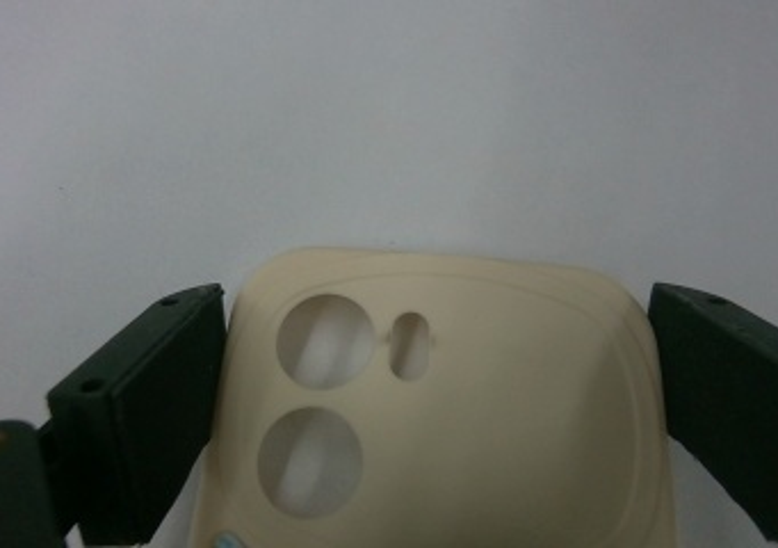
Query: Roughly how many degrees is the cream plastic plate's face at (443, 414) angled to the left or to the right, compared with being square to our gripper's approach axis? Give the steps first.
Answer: Normal (right, down, forward): [-0.06, -0.26, -0.96]
Fingers: [0.01, -0.32, 0.95]
Result: 4° to the left
